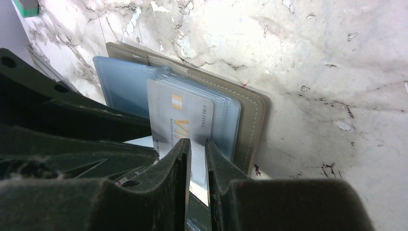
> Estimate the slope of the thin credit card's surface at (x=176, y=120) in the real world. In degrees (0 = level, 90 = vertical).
11 degrees
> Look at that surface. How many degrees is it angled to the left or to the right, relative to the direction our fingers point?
32 degrees left
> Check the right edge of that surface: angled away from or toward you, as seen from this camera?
Toward
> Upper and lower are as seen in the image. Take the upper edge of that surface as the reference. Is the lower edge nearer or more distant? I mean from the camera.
More distant
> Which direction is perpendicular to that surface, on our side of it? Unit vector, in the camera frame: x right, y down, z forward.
(-0.52, 0.45, -0.73)
